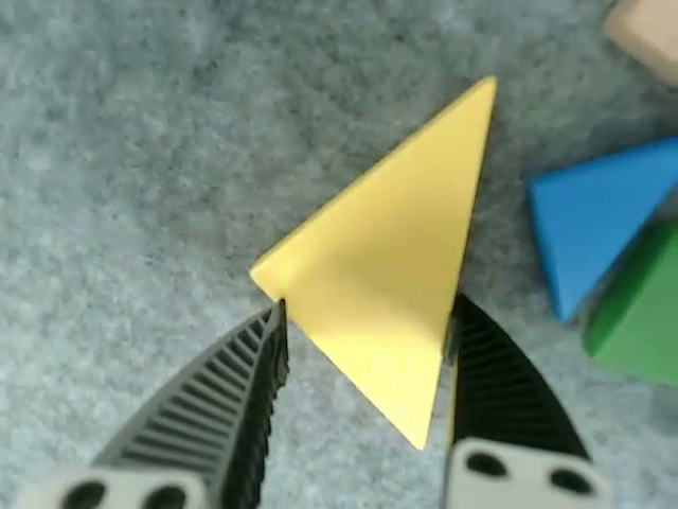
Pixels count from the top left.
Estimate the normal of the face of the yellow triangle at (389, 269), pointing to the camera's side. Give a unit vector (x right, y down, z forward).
x=-0.06, y=0.37, z=-0.93
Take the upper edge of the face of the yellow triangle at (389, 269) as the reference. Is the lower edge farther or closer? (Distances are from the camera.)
Farther
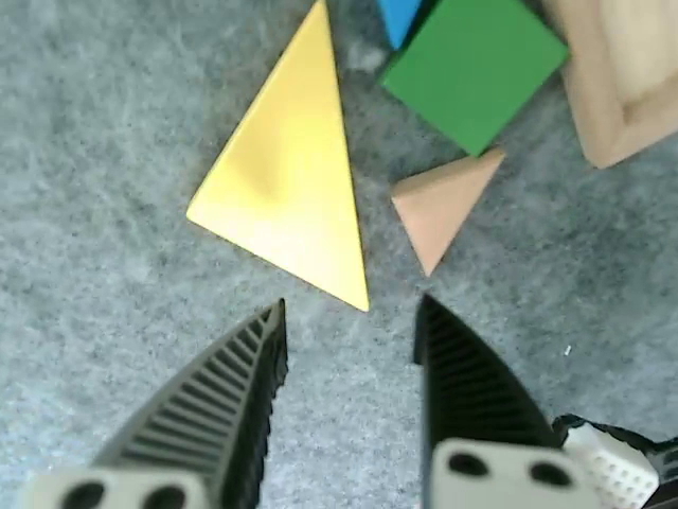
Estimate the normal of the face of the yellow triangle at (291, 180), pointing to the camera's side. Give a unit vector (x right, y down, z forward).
x=0.14, y=0.50, z=-0.86
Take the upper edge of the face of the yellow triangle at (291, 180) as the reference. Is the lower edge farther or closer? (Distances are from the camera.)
Farther
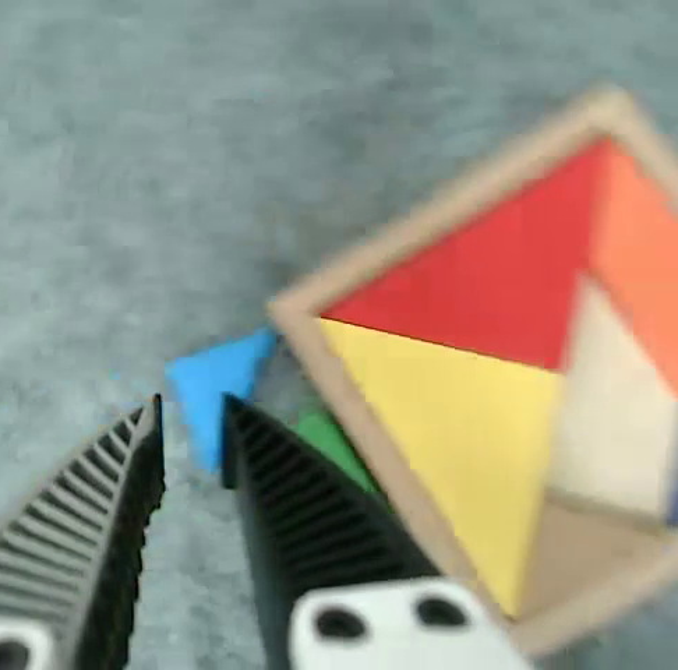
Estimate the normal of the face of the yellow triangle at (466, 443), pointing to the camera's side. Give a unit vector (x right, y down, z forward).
x=0.05, y=-0.06, z=-1.00
